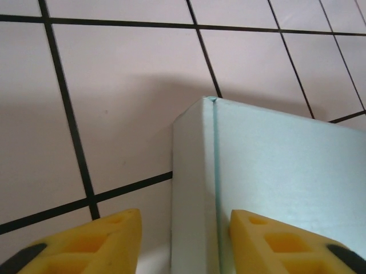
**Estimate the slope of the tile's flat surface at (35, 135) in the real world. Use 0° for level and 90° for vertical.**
0°

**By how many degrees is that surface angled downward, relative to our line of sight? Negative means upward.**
-14

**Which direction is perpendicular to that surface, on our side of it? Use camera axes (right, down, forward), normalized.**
[0.44, -0.24, -0.86]

